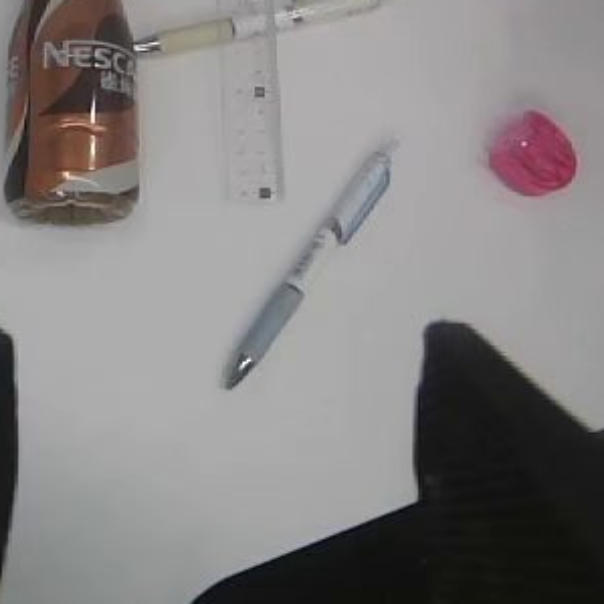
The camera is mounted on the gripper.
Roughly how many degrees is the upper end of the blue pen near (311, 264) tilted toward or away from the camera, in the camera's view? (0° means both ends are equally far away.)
20 degrees away from the camera

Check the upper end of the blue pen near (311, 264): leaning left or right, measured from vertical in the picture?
Right

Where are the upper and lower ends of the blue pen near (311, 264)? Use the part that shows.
(398, 144) and (224, 386)

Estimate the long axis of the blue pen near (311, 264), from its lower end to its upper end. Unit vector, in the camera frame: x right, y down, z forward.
(0.56, -0.77, 0.30)

